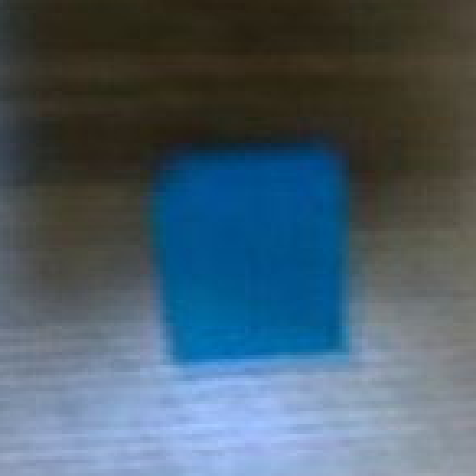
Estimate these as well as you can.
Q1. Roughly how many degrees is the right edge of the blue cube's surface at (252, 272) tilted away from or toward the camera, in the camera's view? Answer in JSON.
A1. {"direction": "toward", "degrees": 3}

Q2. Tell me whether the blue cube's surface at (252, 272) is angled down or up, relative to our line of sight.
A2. Down

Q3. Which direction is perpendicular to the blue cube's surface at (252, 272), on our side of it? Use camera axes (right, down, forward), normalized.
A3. (-0.07, 0.18, -0.98)

